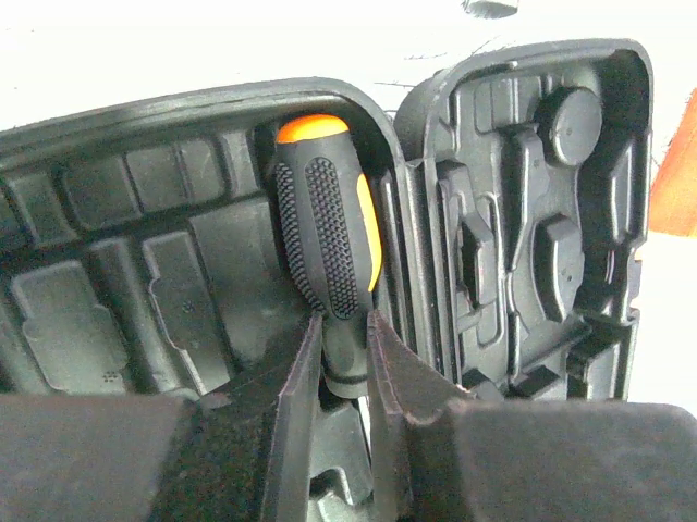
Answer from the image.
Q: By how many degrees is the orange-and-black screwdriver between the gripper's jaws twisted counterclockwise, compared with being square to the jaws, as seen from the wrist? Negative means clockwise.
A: 11
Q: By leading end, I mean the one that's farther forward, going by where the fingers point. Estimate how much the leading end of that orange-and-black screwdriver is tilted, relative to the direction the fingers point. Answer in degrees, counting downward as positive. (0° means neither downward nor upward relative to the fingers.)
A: -58
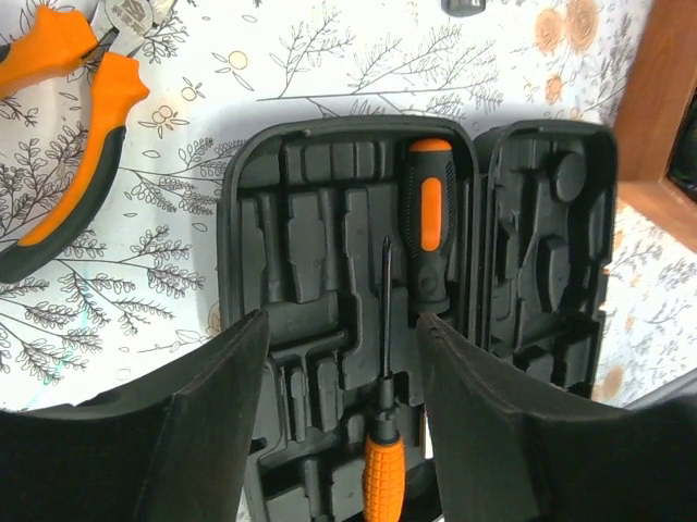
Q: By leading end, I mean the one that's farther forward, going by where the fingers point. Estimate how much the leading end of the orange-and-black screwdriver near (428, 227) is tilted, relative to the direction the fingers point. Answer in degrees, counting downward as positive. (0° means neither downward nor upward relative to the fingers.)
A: -59
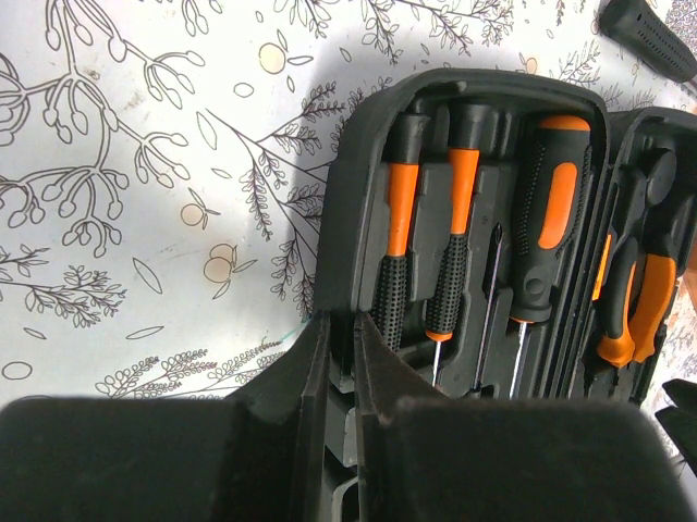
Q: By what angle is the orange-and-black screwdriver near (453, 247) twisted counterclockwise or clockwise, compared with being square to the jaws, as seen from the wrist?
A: 5 degrees CW
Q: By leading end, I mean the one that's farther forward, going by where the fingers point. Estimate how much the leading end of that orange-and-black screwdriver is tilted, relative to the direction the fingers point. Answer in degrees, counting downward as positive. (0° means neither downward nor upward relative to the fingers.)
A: -56
